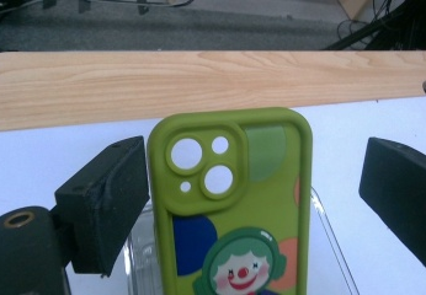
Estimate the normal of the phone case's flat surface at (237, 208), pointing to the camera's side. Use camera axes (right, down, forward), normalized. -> (0.25, 0.14, -0.96)
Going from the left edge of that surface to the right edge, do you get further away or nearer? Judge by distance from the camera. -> Further away
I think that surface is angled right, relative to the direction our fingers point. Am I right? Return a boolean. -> True
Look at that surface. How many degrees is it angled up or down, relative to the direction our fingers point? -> Up by 9 degrees
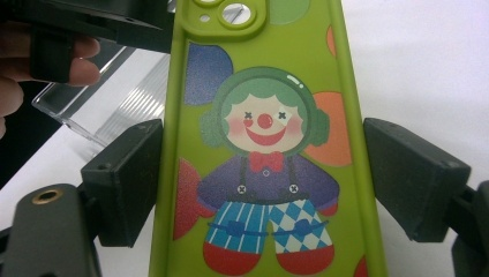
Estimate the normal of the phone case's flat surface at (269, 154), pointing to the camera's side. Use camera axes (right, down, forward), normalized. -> (-0.03, -0.25, -0.97)
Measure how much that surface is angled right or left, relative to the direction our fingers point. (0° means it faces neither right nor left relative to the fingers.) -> Left by 3 degrees
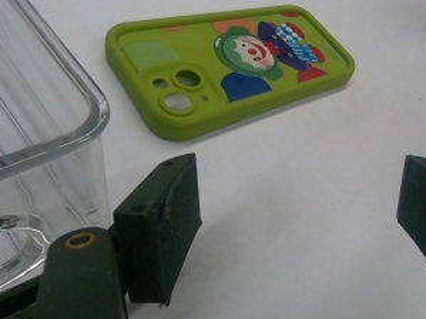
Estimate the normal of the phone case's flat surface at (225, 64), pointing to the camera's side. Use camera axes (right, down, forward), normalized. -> (0.16, -0.55, -0.82)
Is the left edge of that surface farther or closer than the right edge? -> Closer
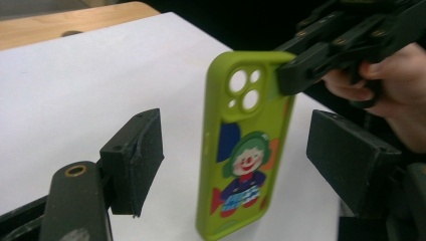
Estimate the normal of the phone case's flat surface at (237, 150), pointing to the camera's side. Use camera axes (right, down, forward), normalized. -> (0.53, 0.39, -0.76)
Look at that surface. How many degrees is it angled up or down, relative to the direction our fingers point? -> Down by 10 degrees
